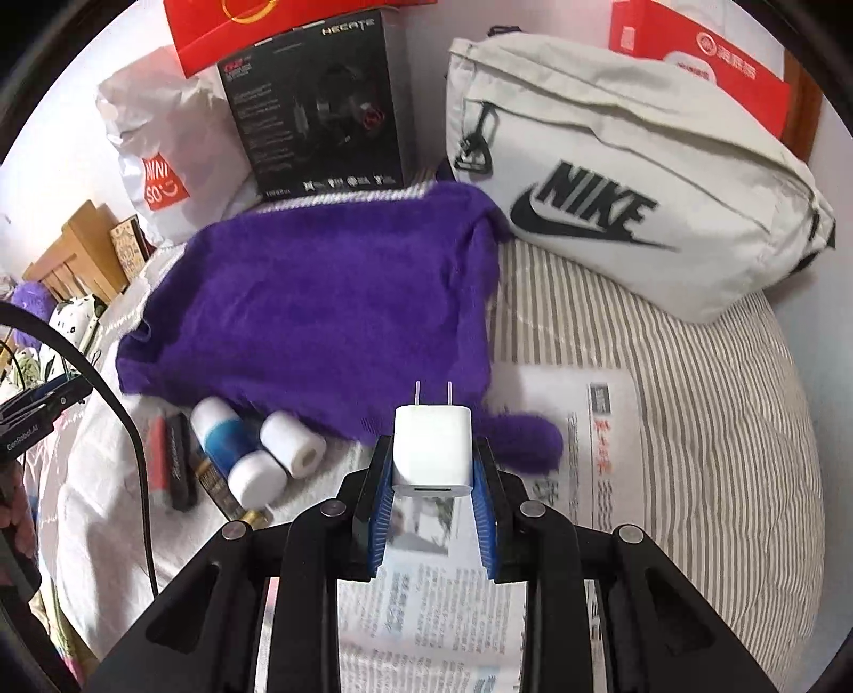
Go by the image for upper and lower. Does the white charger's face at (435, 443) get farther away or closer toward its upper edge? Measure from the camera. farther away
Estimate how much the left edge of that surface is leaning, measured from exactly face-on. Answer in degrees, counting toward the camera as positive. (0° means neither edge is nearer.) -1
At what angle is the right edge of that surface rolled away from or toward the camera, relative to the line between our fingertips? toward by 2 deg
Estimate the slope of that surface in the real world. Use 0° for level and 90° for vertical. 3 deg
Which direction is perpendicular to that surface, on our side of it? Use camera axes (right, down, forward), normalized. x=-0.04, y=-0.61, z=-0.79
